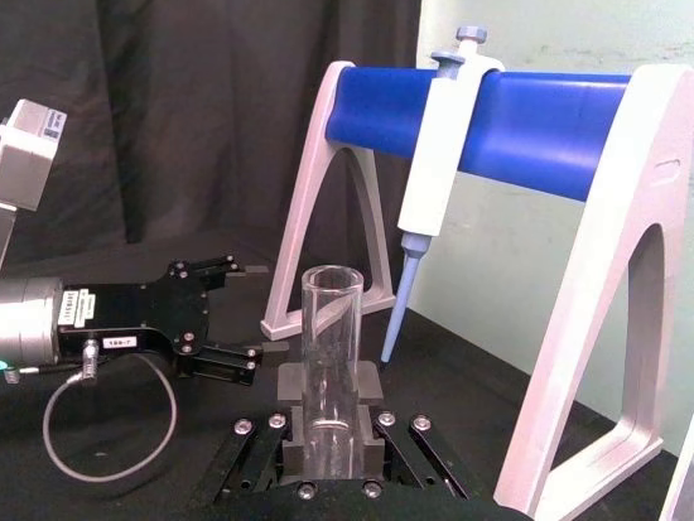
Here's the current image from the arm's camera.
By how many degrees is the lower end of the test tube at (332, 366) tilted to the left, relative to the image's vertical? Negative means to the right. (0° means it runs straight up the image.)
0
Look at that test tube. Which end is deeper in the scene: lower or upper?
lower
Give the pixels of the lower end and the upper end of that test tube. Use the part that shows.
(333, 479) and (332, 265)
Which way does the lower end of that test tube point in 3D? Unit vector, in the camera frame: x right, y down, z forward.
(0.00, 0.95, 0.30)
